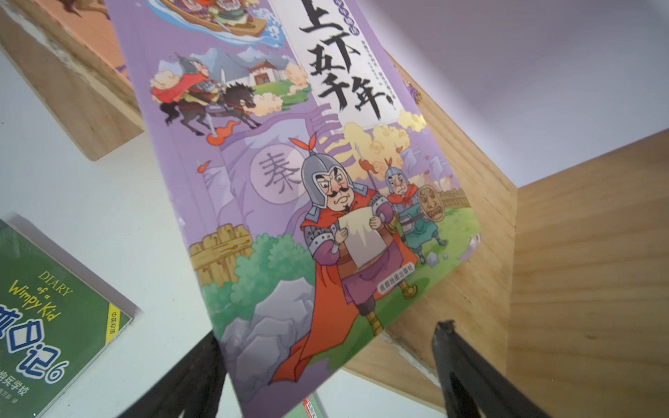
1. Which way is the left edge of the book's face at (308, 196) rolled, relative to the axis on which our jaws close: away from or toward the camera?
toward
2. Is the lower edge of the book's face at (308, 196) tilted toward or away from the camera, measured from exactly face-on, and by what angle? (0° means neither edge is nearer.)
21° toward
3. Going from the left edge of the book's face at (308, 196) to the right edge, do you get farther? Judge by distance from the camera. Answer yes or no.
yes
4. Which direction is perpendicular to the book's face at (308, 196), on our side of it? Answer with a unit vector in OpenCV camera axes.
[0.45, -0.29, -0.84]
